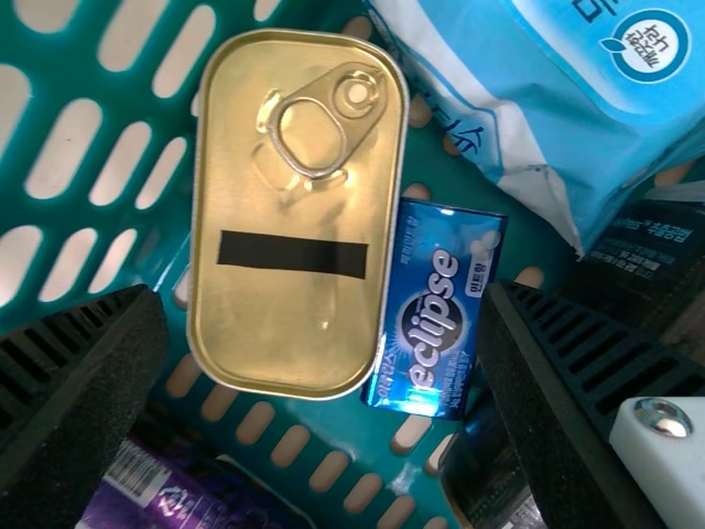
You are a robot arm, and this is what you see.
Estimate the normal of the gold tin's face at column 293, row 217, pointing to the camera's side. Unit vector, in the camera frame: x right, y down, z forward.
[-0.03, 0.14, -0.99]
